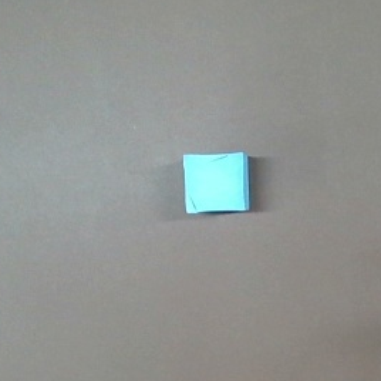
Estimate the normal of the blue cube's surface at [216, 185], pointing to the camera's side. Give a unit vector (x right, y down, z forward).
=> [-0.18, -0.03, -0.98]
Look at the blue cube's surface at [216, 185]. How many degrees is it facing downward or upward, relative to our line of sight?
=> Up by 2 degrees.
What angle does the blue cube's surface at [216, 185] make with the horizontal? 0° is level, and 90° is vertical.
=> 1 degree.
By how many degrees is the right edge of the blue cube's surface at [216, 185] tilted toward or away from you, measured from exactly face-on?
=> Toward by 7 degrees.
